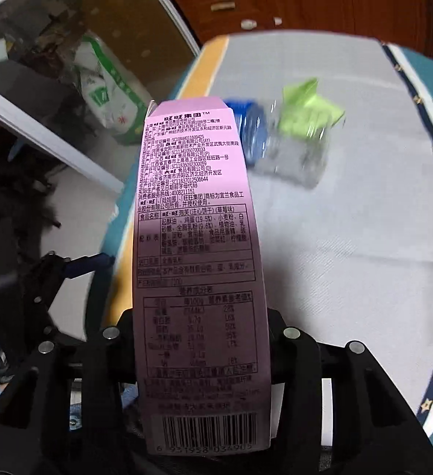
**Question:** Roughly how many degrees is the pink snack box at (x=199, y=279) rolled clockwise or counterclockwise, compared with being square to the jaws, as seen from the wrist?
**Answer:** CCW by 4 deg.

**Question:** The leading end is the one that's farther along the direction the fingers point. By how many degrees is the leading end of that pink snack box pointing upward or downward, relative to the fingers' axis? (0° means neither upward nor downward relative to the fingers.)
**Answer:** Up by 54 deg.

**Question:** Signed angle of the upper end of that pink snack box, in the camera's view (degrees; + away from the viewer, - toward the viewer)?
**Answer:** 21

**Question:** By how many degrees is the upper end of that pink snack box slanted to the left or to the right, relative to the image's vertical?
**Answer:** Left by 3 deg.

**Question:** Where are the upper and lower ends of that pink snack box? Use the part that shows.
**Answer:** (x=191, y=97) and (x=209, y=457)

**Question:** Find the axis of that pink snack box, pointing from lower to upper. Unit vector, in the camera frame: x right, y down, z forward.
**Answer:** (-0.07, -0.93, 0.35)

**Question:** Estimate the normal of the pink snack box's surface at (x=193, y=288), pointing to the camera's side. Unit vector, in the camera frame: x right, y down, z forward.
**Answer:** (0.01, -0.35, -0.94)

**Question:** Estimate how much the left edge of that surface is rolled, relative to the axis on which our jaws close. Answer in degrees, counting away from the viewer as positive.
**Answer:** 3

